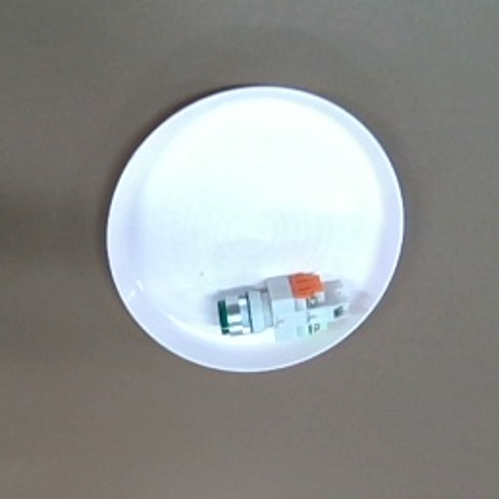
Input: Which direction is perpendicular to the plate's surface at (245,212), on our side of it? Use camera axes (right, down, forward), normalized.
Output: [0.09, 0.35, -0.93]
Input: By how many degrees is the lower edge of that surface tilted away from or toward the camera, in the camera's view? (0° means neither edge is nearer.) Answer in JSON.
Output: {"direction": "away", "degrees": 18}
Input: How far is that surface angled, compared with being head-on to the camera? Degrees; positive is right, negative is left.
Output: 5
